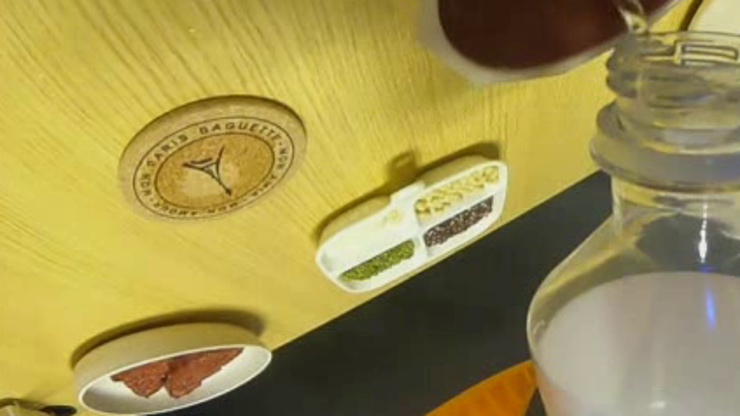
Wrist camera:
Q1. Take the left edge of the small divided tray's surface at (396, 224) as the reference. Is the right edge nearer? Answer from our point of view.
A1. no

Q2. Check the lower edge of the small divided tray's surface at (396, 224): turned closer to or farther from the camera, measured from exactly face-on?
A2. farther

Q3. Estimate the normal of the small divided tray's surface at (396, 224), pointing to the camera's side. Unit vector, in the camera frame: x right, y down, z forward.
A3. x=0.45, y=0.71, z=-0.55

